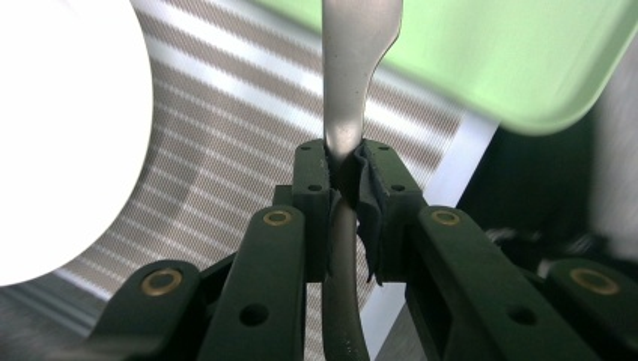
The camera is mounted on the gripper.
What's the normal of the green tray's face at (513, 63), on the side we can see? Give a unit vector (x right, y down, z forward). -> [-0.06, 0.07, -1.00]
